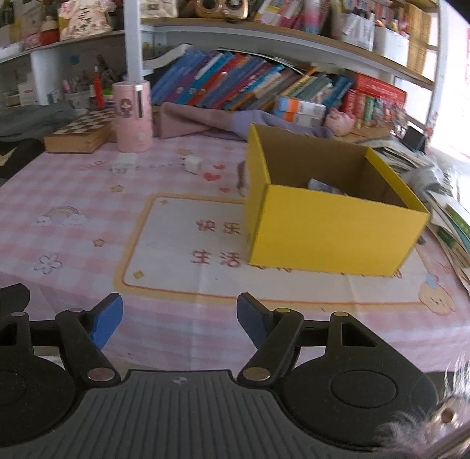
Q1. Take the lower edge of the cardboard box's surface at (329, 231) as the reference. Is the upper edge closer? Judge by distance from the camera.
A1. Yes.

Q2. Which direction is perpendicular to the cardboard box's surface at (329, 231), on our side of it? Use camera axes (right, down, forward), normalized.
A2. [0.00, 0.65, -0.76]

